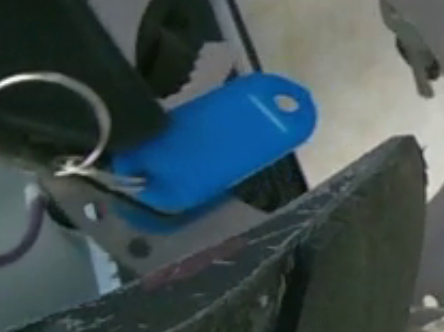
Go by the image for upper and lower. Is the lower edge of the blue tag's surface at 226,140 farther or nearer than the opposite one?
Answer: nearer
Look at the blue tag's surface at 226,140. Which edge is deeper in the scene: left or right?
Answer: the right edge
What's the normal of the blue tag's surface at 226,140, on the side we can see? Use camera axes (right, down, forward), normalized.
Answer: [0.23, -0.51, -0.83]
